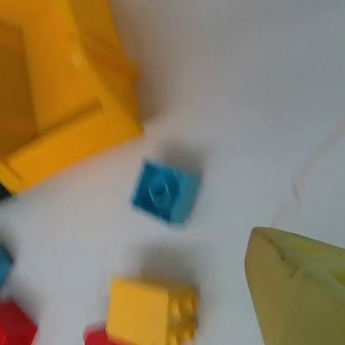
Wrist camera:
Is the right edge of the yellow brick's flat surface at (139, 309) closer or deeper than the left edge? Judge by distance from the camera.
closer

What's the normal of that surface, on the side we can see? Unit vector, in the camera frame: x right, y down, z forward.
(-0.45, -0.14, -0.88)

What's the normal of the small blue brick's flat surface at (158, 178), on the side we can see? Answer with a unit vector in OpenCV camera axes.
(-0.48, -0.04, -0.88)

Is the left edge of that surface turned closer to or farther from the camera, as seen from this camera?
farther from the camera

